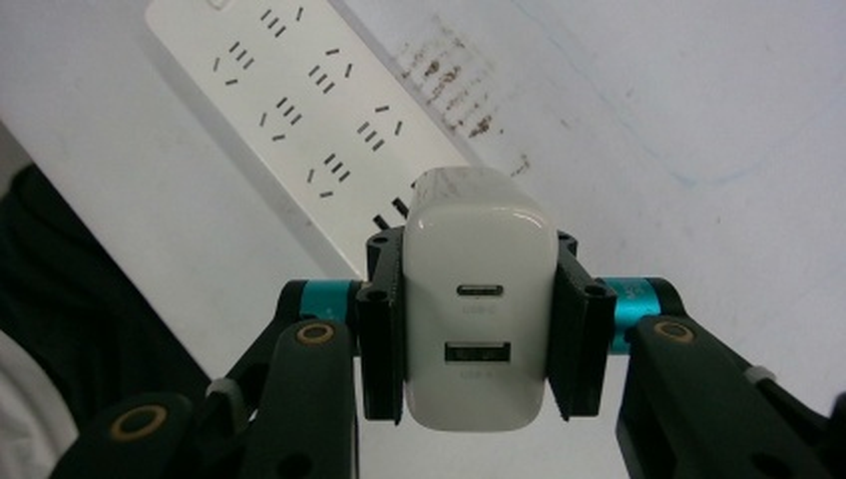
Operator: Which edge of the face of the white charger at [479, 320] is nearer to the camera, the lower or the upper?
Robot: upper
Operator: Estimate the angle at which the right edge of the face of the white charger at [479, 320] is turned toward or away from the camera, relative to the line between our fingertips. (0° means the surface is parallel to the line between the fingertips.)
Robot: 0°
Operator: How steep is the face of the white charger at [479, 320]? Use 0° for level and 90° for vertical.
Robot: 15°
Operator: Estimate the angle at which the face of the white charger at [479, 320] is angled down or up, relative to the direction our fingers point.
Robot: 2° up
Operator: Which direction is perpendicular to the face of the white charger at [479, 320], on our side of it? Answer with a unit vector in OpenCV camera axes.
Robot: x=0.01, y=0.28, z=-0.96
